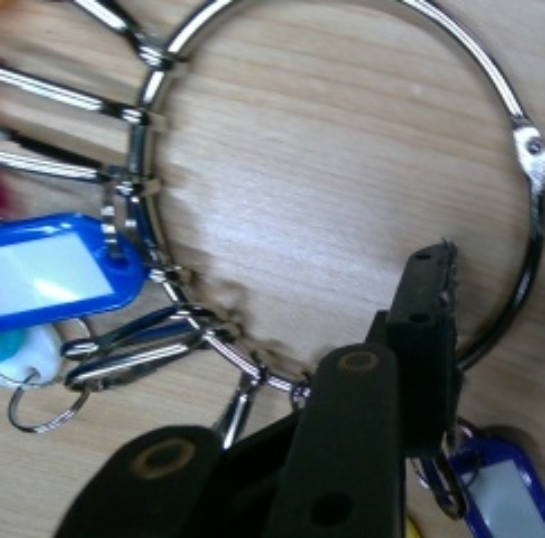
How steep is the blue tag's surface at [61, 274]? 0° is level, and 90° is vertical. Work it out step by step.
Normal (right, down, forward): (-0.27, 0.24, -0.93)
Up: (-0.39, 0.27, -0.88)
Result: 8 deg
